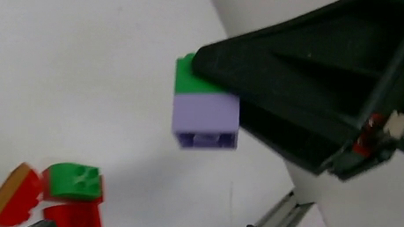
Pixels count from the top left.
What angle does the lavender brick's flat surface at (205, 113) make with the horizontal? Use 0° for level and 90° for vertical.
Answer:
50 deg
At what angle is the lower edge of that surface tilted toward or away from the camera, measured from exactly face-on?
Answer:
Toward by 27 deg
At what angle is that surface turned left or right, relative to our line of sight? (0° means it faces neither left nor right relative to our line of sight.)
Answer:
Left by 1 deg
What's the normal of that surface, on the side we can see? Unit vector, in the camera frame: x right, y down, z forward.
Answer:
[-0.03, -0.45, -0.89]
